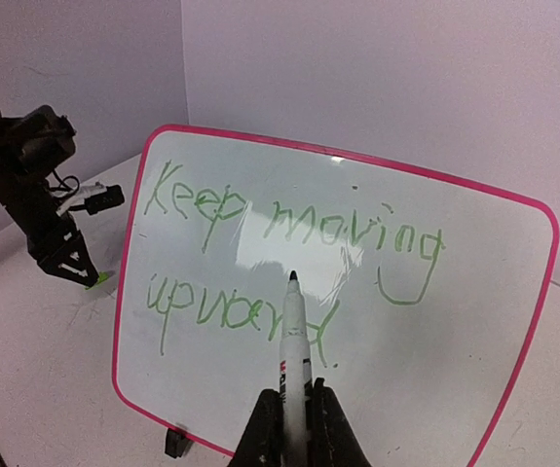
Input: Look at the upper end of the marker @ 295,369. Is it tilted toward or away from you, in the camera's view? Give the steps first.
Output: Ends: upper 293,271; lower 297,466
Axis, lower to upper (right, down, forward): x=0.03, y=-0.50, z=0.87
Result: away from me
